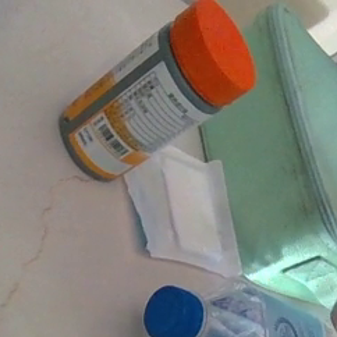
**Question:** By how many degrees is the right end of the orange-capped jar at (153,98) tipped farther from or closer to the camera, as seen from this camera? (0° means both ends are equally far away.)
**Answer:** closer by 28 degrees

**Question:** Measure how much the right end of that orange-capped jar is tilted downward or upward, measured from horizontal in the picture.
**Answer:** up by 36 degrees

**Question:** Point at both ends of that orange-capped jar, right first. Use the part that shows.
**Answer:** (241,33) and (71,158)

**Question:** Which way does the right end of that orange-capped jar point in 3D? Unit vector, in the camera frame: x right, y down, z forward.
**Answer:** [0.75, -0.44, -0.49]

